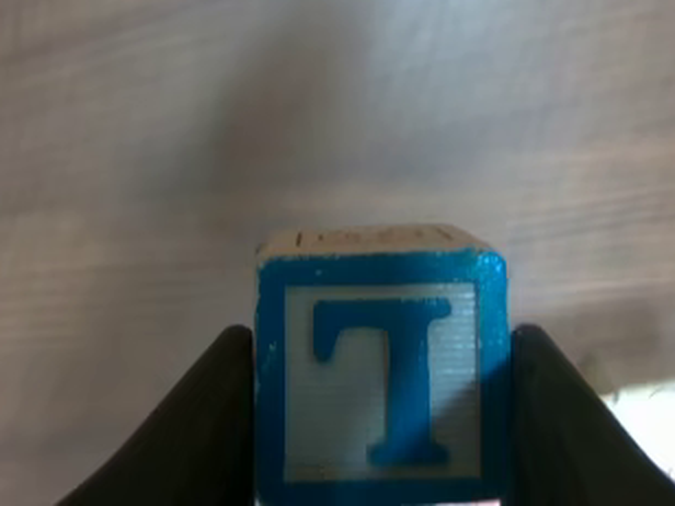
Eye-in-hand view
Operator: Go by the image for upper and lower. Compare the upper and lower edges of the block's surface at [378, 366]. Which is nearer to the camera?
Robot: the upper edge
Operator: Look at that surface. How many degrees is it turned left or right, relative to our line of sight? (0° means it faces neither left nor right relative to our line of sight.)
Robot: 3° right
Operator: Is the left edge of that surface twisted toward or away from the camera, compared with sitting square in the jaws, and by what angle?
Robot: 2° toward the camera
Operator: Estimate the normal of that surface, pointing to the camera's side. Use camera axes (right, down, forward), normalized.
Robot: x=0.00, y=0.10, z=-0.99
